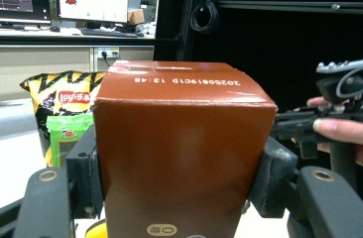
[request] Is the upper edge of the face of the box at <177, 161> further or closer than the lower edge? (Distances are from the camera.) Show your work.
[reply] Normal (right, down, forward): (0.14, 0.46, -0.88)
Result: closer
